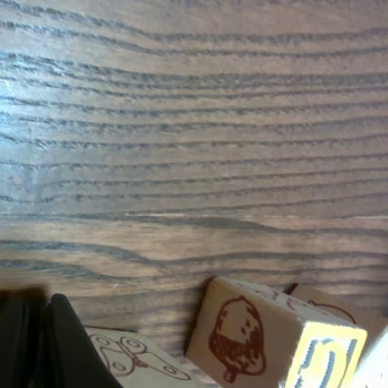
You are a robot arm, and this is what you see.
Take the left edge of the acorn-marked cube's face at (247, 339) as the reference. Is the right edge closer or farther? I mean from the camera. Closer
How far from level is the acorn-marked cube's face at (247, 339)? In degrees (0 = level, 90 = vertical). 88 degrees
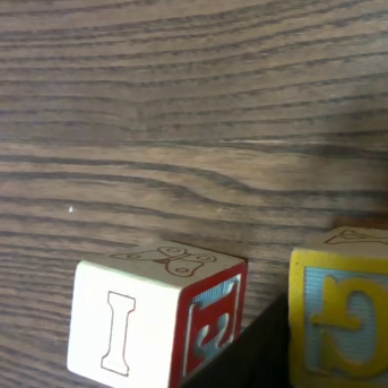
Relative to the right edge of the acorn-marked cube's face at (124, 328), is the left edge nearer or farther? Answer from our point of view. Farther
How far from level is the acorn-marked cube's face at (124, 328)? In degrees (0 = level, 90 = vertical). 1 degree
